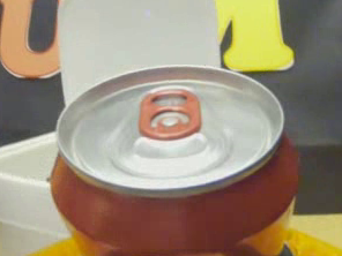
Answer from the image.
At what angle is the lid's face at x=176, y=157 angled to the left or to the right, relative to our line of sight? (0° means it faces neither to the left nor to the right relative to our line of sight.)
6° left
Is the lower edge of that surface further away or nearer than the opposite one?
nearer
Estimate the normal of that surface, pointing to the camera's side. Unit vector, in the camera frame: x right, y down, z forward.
[-0.09, -0.68, -0.72]
